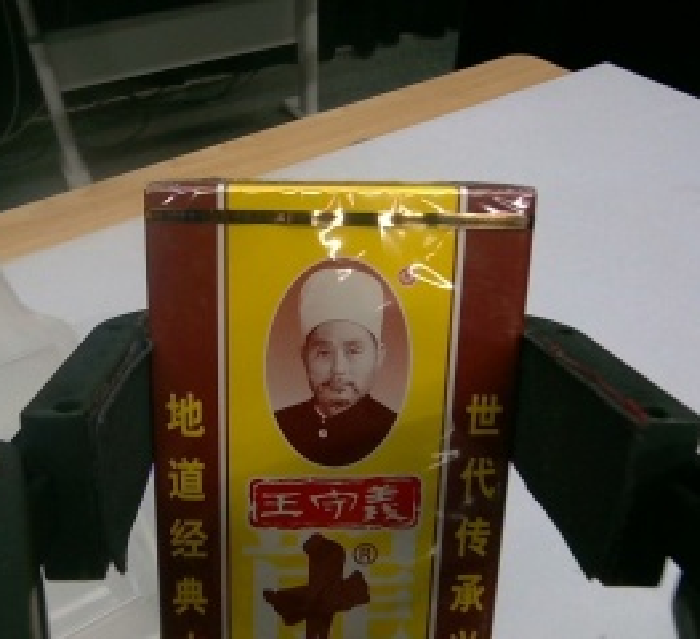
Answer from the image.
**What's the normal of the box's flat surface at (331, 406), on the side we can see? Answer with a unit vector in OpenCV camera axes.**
[0.13, 0.22, -0.97]

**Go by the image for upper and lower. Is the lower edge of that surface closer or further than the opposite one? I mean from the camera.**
further

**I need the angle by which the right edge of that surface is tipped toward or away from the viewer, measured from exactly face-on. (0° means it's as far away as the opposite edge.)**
away from the viewer by 6°

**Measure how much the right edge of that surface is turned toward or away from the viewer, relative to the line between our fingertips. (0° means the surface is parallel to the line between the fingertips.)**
0°

